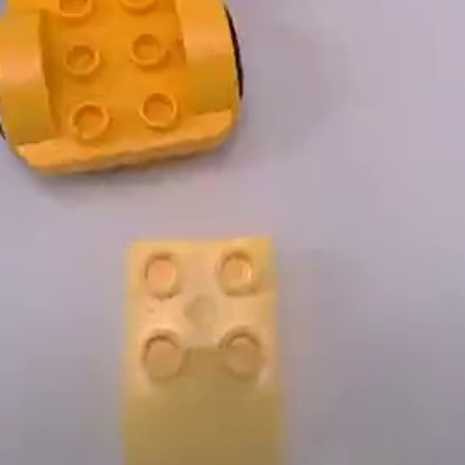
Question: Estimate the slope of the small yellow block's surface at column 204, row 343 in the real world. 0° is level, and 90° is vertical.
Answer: 3°

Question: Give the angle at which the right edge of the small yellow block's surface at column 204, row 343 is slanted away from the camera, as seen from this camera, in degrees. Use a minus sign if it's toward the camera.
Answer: 4

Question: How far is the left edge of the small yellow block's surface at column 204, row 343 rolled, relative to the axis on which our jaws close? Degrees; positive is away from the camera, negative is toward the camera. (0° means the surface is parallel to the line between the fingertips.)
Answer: -6

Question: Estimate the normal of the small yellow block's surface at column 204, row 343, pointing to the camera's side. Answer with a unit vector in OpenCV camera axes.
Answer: [0.12, -0.19, -0.98]

